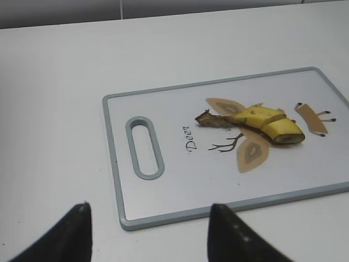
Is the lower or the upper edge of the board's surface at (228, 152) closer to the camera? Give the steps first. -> Normal (right, down, forward): [0.06, -0.67, -0.74]
Result: the lower edge
